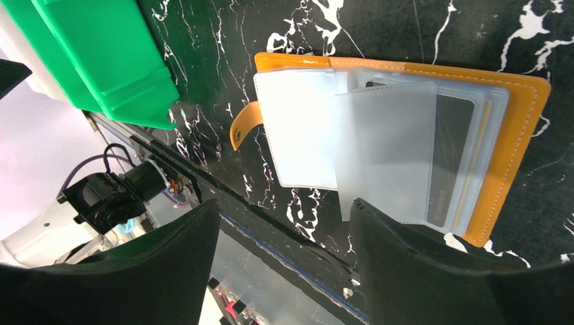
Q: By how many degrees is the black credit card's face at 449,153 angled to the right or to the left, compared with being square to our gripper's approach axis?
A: Left by 43 degrees
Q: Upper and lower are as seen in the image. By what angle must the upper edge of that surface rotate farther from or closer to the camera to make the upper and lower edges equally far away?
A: Turn it farther from the camera by 34 degrees
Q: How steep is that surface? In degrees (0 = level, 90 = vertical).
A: 3 degrees
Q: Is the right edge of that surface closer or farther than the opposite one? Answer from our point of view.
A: Closer
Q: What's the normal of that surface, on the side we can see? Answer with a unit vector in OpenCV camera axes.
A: x=-0.67, y=0.55, z=-0.50
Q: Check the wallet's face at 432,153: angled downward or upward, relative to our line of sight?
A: Down
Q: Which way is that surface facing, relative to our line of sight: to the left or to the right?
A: Left
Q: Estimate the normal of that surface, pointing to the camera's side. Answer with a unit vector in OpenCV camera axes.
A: x=-0.54, y=0.59, z=-0.60
